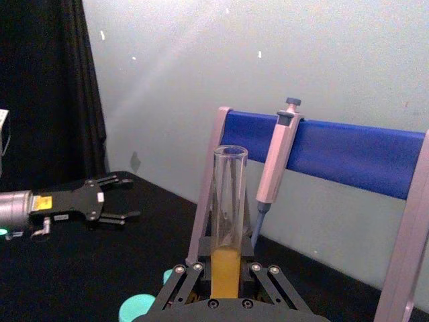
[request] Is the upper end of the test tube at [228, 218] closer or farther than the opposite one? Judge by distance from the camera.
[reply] Closer.
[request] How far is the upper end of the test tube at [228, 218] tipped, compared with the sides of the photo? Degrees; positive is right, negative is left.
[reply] 4
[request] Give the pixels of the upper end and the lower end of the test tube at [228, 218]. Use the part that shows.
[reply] [232, 145] and [222, 298]
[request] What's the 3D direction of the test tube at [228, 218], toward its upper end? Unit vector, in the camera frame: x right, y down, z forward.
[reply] (0.04, -0.94, -0.34)
